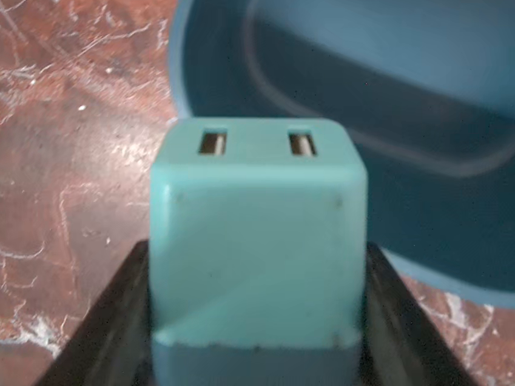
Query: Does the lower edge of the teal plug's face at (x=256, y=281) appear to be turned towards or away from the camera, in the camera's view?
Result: Away
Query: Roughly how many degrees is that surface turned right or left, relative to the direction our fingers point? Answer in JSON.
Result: {"direction": "left", "degrees": 1}
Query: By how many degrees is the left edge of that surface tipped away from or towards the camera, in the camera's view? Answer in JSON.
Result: {"direction": "away", "degrees": 1}
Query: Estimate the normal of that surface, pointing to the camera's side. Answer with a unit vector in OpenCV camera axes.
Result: [-0.01, 0.47, -0.88]
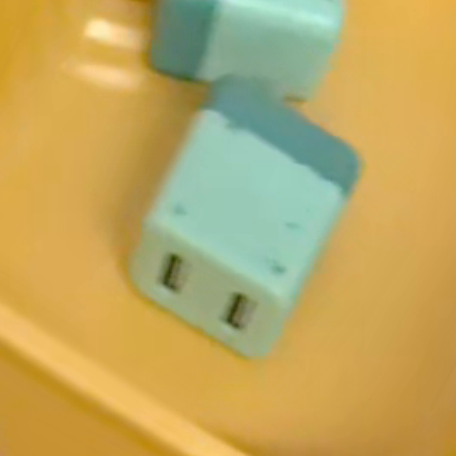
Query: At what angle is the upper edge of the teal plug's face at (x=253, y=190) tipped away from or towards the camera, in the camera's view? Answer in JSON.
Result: {"direction": "away", "degrees": 39}
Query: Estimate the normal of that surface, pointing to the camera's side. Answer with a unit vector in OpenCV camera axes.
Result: [0.24, -0.59, -0.77]
